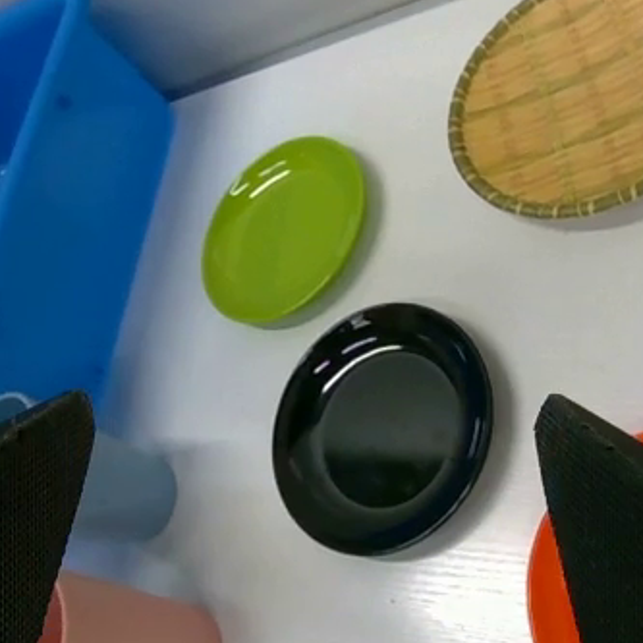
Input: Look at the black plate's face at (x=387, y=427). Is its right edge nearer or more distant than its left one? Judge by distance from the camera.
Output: nearer
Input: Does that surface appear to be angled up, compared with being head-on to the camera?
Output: yes
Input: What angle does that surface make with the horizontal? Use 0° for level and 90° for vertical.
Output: 1°
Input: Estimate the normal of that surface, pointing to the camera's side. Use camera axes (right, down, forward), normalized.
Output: x=-0.59, y=-0.37, z=-0.72
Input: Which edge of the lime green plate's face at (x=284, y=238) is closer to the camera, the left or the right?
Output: right
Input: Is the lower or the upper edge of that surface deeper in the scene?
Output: upper
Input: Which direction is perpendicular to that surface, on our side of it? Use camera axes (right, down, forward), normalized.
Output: x=-0.58, y=-0.35, z=-0.74
